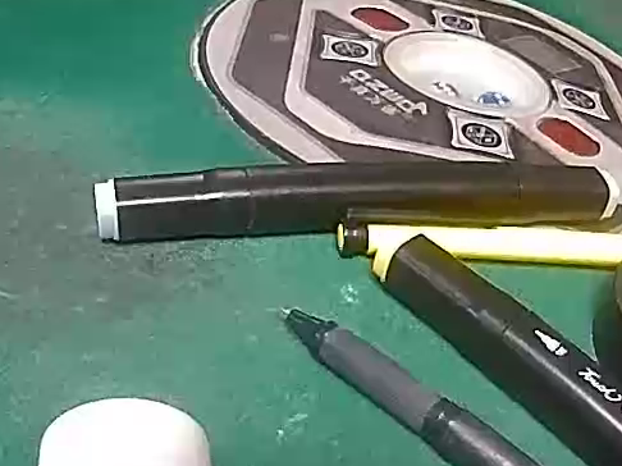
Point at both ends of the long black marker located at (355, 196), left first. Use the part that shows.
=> (95, 215) and (613, 194)
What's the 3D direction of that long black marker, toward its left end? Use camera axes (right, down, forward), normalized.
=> (-0.97, 0.07, -0.22)
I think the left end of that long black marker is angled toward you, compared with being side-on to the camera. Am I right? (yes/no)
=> yes
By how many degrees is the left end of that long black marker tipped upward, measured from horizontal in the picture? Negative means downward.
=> -2
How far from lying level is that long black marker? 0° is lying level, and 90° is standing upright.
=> 3°
